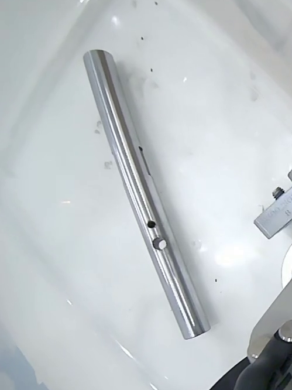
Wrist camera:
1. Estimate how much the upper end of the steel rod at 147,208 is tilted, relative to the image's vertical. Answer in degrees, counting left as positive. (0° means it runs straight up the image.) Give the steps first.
Ends: upper 94,50; lower 197,336
Result: 20
